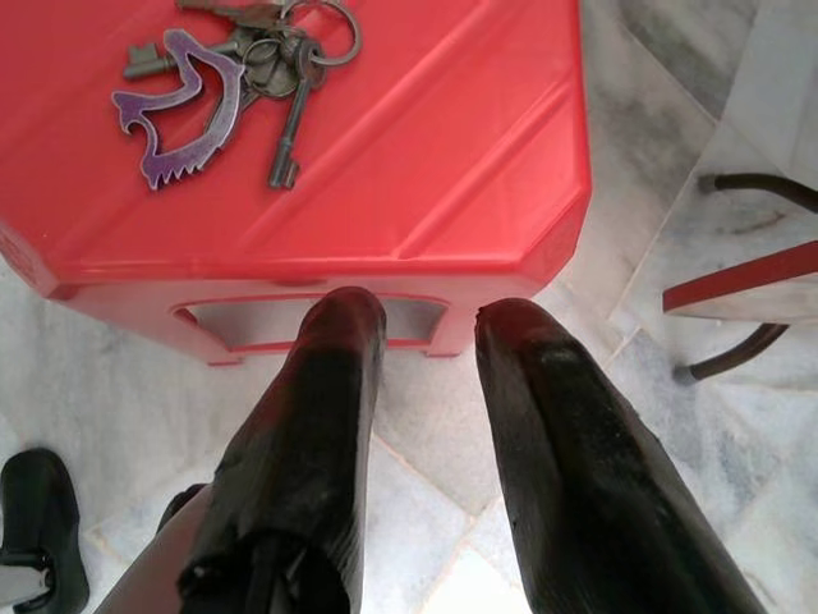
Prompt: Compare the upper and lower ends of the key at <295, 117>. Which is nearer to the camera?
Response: lower

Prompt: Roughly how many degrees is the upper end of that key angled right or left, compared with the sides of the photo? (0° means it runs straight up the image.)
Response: 16° right

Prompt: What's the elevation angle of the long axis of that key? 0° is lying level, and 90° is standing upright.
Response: 2°

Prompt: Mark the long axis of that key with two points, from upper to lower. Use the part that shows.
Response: <317, 41> and <275, 188>

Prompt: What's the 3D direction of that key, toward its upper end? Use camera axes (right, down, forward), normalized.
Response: x=0.22, y=-0.96, z=0.14

